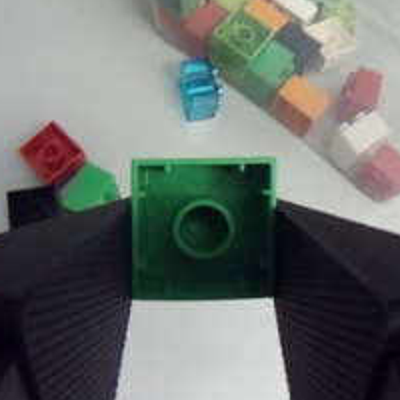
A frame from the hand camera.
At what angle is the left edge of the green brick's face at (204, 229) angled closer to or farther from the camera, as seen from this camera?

closer by 1 deg

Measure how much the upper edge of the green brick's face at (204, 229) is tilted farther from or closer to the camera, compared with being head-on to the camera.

closer by 5 deg

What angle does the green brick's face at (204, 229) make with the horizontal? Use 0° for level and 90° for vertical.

20 deg

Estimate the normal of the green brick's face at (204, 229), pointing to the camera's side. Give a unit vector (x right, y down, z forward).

(0.01, 0.03, -1.00)

